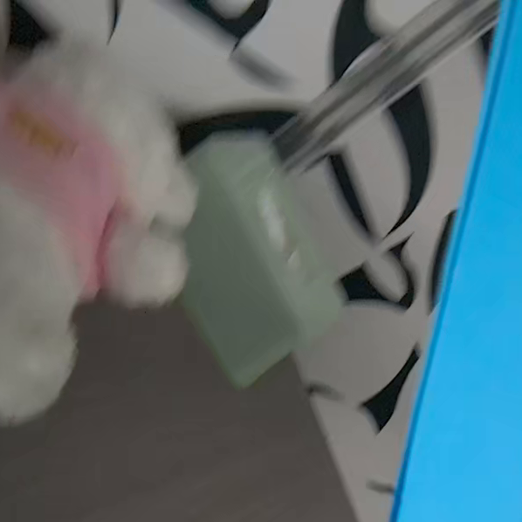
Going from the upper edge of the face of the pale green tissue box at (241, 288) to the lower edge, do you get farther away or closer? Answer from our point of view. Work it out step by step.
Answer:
Normal (right, down, forward): [-0.32, 0.13, -0.94]
Result: farther away
